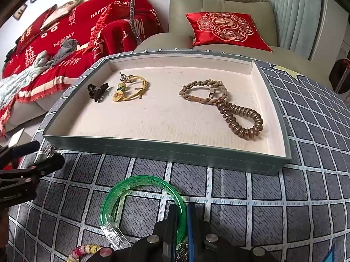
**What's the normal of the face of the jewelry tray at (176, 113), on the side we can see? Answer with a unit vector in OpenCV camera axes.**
x=-0.07, y=-0.65, z=-0.76

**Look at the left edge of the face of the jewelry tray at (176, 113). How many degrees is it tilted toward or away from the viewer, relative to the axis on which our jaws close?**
3 degrees away.

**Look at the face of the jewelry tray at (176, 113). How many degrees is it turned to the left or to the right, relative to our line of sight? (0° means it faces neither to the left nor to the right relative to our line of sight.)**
5 degrees left.

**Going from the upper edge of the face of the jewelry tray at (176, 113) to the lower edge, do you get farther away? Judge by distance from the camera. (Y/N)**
N

